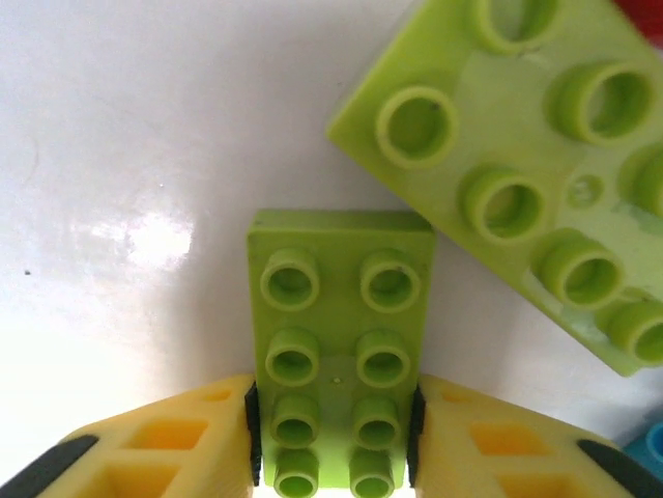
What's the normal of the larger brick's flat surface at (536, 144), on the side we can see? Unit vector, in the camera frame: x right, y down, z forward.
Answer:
x=0.00, y=0.41, z=-0.91
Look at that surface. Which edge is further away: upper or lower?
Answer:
Lower.
